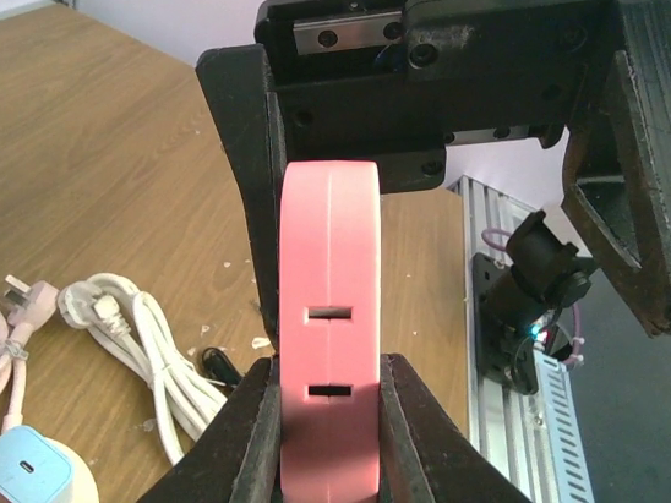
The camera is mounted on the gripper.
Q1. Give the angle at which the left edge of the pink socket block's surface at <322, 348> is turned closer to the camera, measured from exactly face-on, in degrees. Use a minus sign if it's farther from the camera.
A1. -3

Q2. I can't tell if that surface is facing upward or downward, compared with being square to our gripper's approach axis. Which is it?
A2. Up

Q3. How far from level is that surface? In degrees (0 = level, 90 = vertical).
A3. 52°

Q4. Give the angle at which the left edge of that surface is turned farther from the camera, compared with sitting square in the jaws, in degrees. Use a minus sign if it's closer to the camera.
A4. 2

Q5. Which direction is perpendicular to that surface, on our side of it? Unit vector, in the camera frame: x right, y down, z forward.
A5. (-0.02, 0.02, -1.00)

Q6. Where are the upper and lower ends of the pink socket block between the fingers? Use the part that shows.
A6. <328, 162> and <327, 502>

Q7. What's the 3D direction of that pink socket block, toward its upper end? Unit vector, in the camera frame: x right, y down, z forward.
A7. (0.00, -1.00, -0.01)

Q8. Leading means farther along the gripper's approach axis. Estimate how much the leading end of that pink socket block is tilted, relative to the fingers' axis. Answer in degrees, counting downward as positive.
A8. -61

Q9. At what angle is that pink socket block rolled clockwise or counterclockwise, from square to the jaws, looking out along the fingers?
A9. 1° CW

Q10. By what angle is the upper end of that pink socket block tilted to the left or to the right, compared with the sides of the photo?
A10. 0°

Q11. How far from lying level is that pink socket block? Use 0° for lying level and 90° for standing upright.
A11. 43°

